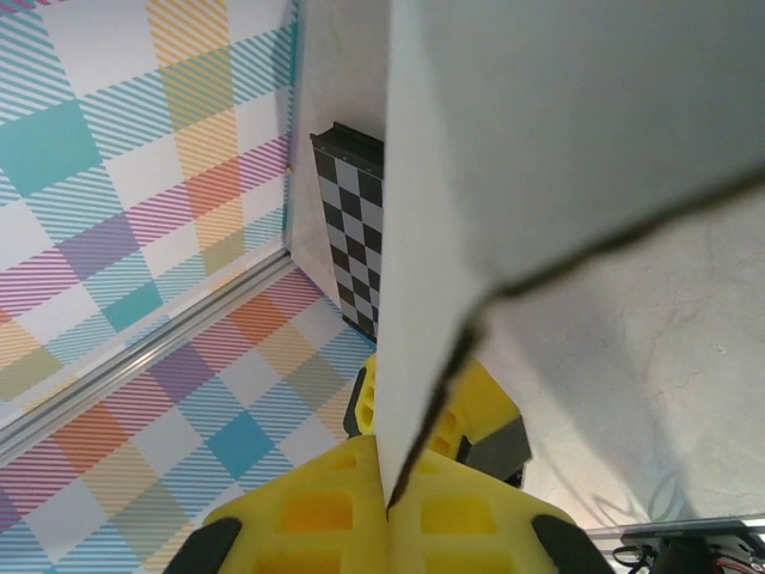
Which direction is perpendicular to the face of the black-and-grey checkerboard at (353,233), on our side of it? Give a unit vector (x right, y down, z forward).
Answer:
(-0.69, 0.54, -0.48)
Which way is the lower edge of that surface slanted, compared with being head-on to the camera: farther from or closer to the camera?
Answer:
Farther.
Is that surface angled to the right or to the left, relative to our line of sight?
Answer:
Left.
